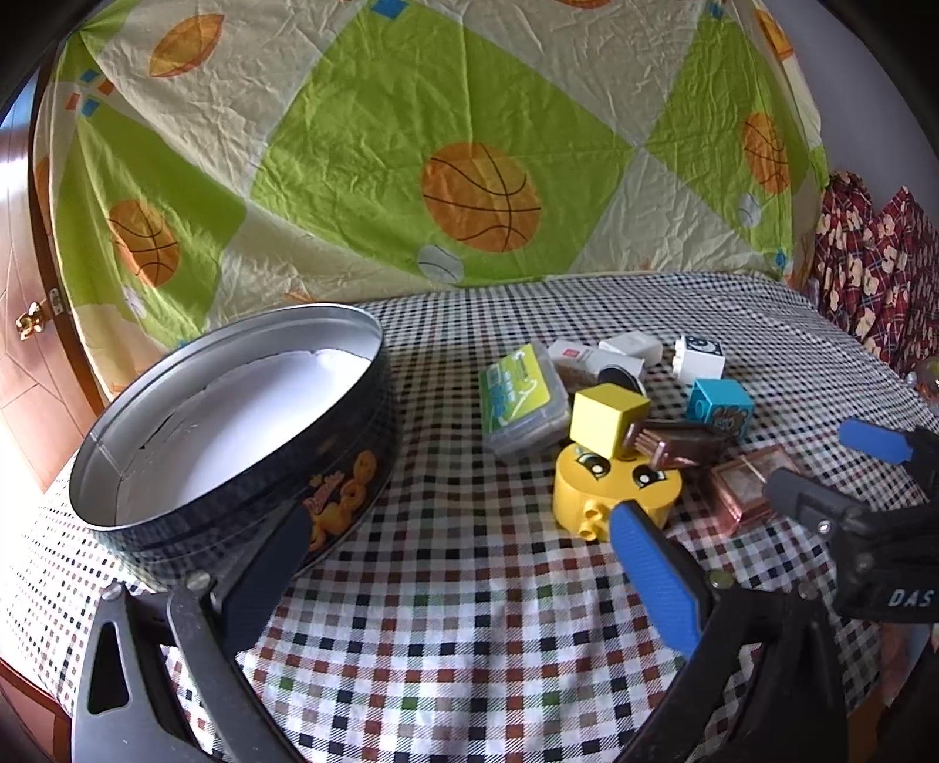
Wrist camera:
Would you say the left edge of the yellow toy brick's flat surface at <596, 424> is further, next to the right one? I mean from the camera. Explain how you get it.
Normal (right, down, forward): x=-0.73, y=0.21, z=-0.65
Result: Yes.

